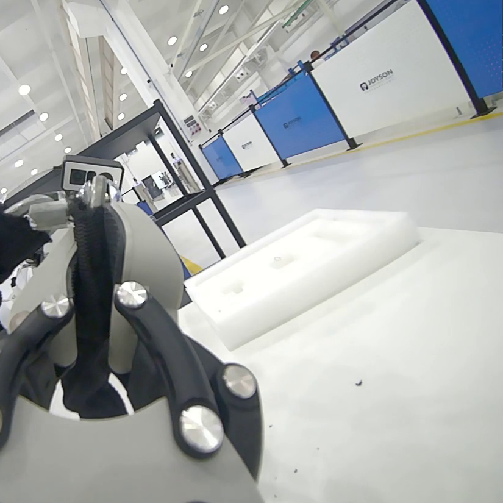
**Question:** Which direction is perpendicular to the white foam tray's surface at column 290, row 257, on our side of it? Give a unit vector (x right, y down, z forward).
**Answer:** x=-0.42, y=-0.85, z=-0.33

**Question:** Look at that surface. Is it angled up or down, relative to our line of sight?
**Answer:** up

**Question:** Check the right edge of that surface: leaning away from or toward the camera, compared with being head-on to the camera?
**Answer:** toward the camera

